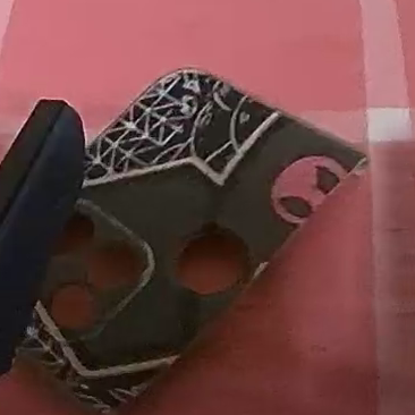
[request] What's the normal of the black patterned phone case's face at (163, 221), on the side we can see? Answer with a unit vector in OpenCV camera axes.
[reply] [-0.16, -0.45, -0.88]
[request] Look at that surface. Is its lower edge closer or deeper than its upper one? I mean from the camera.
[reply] Closer.
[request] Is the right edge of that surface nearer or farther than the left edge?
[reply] Nearer.
